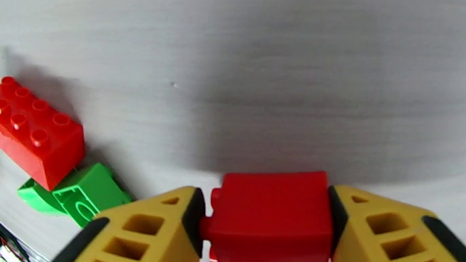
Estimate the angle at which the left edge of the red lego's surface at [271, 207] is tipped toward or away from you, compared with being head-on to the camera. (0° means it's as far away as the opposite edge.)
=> 4° away
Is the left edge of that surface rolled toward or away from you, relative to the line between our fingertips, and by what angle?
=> 2° away
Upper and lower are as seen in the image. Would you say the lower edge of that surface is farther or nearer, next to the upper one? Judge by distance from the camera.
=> Nearer
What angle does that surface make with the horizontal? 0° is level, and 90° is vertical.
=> 89°
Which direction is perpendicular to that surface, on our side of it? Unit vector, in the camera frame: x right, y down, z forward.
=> (-0.10, -0.87, -0.48)
